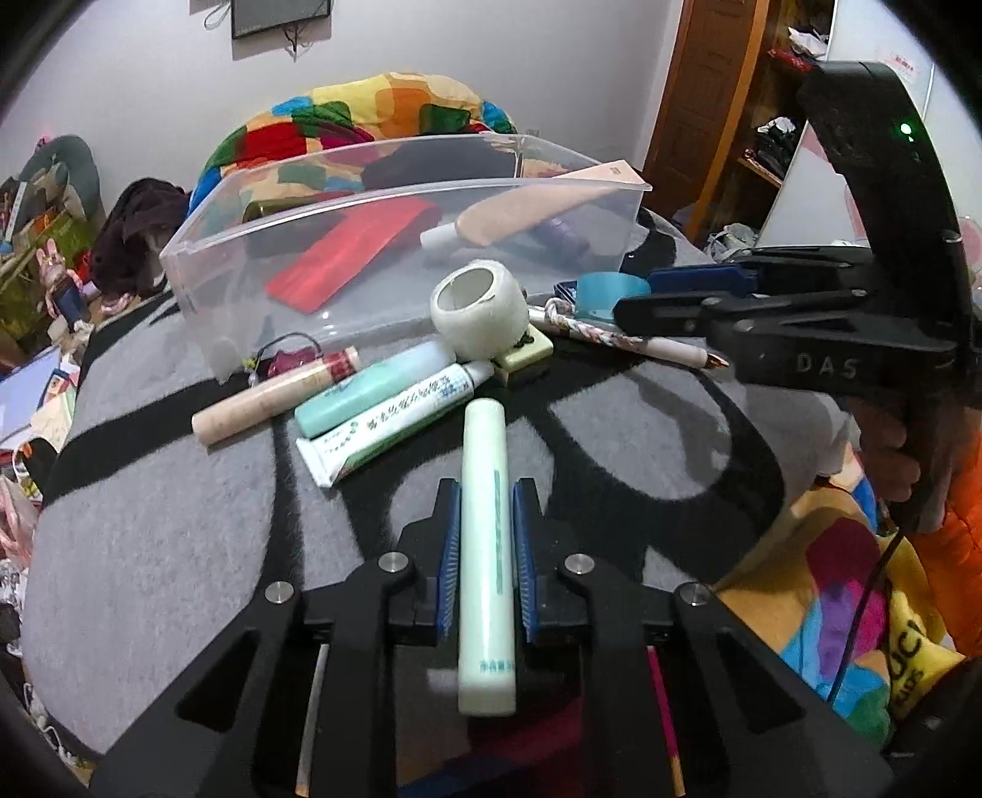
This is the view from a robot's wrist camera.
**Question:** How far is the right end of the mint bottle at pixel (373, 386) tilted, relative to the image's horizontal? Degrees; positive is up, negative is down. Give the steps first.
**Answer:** Ends: right (450, 347); left (297, 427)
Result: 28

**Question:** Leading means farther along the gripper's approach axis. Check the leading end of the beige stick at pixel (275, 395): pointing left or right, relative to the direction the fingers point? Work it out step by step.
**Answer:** Ends: right (359, 356); left (195, 438)
Axis, left to right (right, down, forward): (0.82, -0.42, 0.38)
Fingers: (-0.01, -0.27, 0.96)
Result: right

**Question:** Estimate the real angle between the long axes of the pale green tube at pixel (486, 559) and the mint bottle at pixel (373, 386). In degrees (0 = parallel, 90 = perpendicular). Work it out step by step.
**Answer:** Ends: lower (488, 716); upper (486, 398)
Axis, upper to lower (right, down, forward): (0.01, 0.73, -0.69)
Other ends: right (450, 347); left (297, 427)
Other axis, left to right: (0.79, -0.46, 0.41)
Result: 52 degrees

